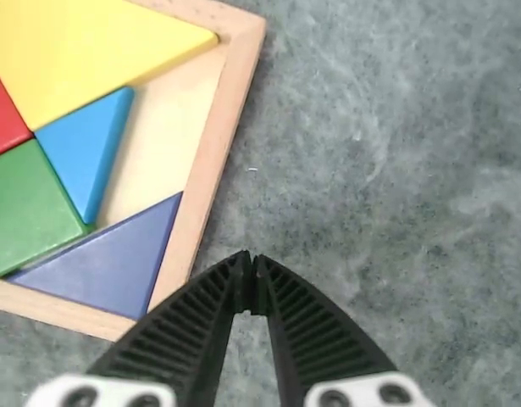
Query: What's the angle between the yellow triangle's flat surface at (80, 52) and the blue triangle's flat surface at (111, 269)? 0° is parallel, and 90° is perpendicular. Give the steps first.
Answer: Normal (right, down, forward): (-0.02, 0.07, -1.00)
Other normal: (0.00, 0.12, -0.99)
Result: 3°
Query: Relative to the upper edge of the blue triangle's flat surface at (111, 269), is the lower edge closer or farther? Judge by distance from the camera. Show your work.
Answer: Normal (right, down, forward): (0.00, 0.12, -0.99)
Result: farther
